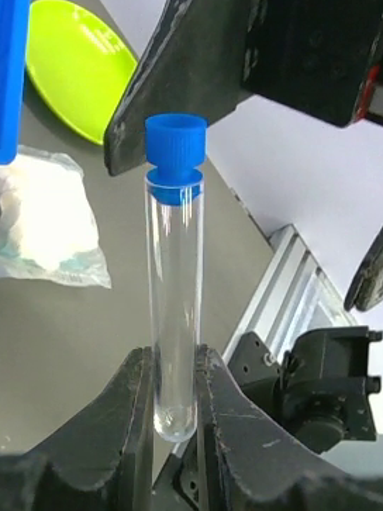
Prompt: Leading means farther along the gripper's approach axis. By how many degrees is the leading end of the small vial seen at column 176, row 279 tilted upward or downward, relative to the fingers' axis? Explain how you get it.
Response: Ends: upper column 175, row 114; lower column 177, row 442
Axis, lower to upper (right, down, forward): (0.01, -0.87, -0.49)
Fingers: (-0.01, -0.72, 0.69)
Result: 74° up

